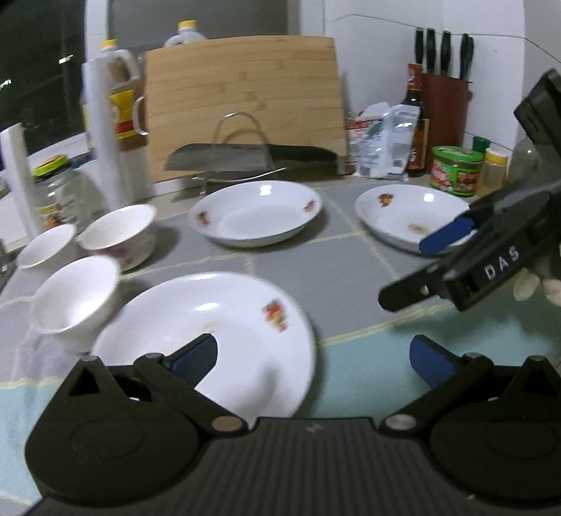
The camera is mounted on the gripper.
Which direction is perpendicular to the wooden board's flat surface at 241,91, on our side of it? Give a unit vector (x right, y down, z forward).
x=0.20, y=0.25, z=-0.95
